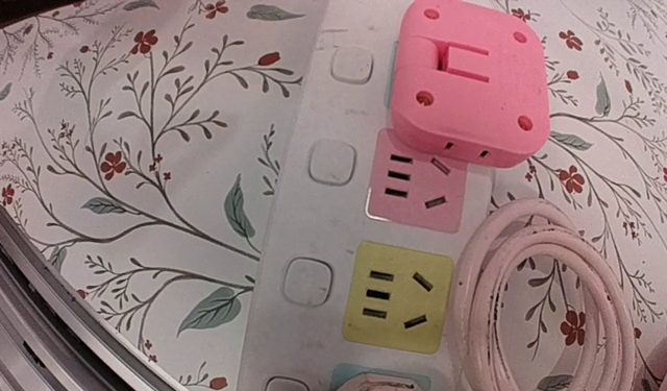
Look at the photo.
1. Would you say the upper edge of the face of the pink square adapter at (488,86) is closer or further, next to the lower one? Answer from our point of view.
further
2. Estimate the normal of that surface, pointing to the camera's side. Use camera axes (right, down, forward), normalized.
x=-0.05, y=-0.26, z=-0.96
